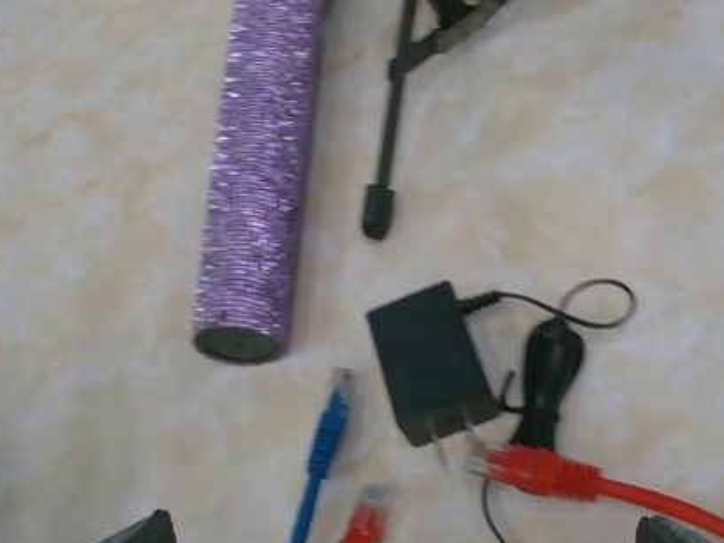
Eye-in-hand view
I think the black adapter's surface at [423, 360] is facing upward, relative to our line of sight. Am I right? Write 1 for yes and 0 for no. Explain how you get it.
Normal (right, down, forward): (-0.31, -0.53, -0.79)
Result: 1
